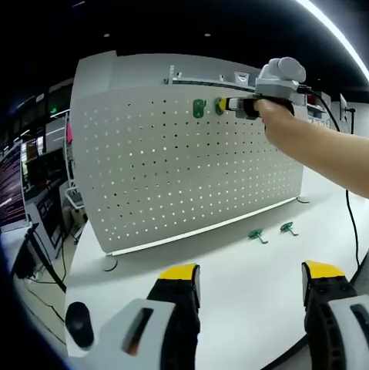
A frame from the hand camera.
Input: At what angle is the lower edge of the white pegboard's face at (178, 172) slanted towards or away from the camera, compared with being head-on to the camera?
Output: 12 deg away from the camera.
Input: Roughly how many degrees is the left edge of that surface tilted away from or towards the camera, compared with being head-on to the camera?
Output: 13 deg towards the camera.
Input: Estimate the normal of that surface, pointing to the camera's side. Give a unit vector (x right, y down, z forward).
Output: x=0.26, y=0.28, z=-0.92
